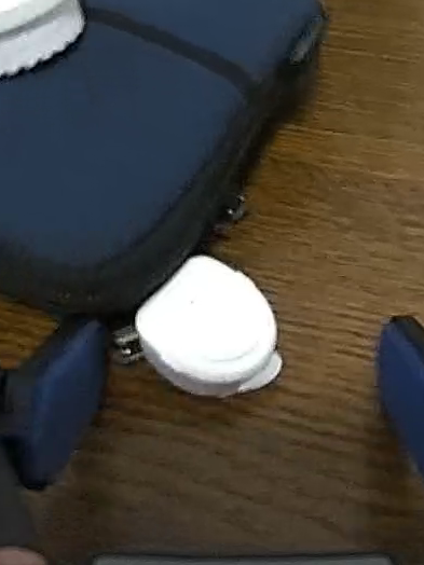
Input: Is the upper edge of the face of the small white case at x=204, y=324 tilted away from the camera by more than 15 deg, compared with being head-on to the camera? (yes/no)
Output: yes
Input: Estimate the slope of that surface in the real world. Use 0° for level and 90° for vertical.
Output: 7 deg
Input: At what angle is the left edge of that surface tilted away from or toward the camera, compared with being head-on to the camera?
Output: 0 deg
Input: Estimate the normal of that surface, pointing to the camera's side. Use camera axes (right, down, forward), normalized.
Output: x=0.01, y=-0.60, z=-0.80
